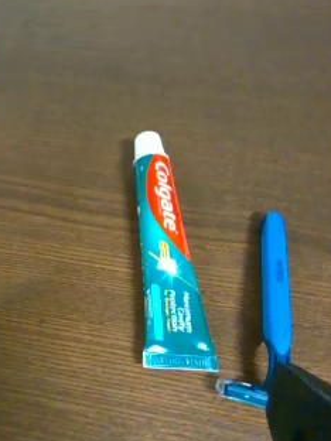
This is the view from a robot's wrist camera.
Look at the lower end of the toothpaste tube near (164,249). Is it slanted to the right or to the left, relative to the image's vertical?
right

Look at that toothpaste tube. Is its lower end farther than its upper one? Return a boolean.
false

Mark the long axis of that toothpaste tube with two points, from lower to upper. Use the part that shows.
(184,372) and (145,132)

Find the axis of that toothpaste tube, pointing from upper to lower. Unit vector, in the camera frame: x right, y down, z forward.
[0.14, 0.84, -0.53]

